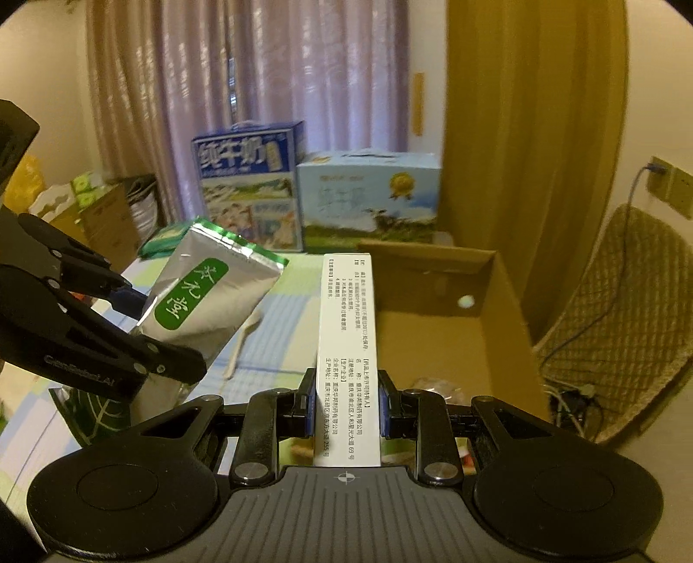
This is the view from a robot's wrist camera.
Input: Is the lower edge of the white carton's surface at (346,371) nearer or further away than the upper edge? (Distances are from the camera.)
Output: Nearer
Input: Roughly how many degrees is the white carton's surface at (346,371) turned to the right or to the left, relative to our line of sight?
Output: Left by 2 degrees
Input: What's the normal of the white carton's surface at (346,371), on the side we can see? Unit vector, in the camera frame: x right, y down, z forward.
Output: (-0.03, -0.63, -0.78)
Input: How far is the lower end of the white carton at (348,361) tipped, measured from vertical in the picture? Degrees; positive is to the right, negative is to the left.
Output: -2
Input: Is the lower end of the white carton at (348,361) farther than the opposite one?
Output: No
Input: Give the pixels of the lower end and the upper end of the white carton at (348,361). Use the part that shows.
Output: (345,467) and (351,253)
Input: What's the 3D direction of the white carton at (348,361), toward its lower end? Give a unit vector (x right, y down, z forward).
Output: (-0.03, 0.78, -0.63)
